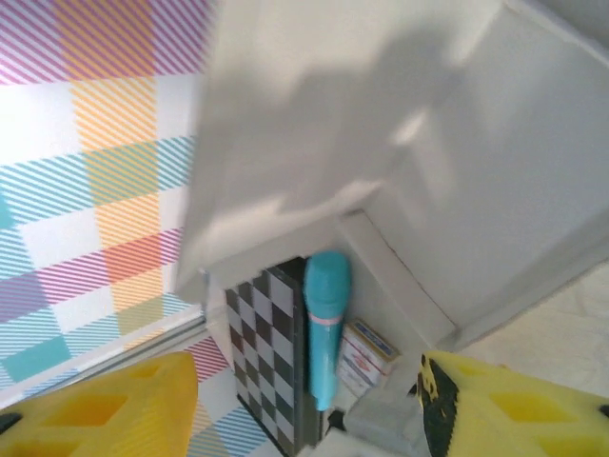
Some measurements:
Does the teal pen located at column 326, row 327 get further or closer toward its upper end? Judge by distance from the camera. Closer.
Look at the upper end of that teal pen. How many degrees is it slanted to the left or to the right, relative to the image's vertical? 3° right.
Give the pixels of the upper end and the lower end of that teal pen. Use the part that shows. column 330, row 250 and column 322, row 411
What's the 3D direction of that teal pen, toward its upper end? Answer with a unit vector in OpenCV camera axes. [0.00, -0.84, -0.54]
